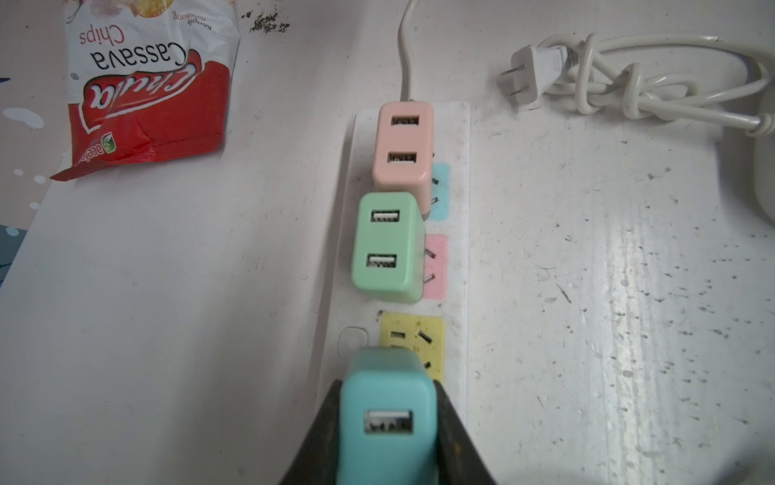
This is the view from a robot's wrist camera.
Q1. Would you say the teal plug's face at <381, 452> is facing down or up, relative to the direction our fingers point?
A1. Up

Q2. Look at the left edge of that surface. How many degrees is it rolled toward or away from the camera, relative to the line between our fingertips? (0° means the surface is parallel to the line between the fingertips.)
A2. 1° toward

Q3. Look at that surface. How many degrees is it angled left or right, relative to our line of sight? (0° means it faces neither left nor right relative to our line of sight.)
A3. 1° right

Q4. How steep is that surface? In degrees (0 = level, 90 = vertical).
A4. 19°

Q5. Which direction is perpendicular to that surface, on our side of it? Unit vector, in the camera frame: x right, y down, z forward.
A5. (0.04, -0.05, -1.00)

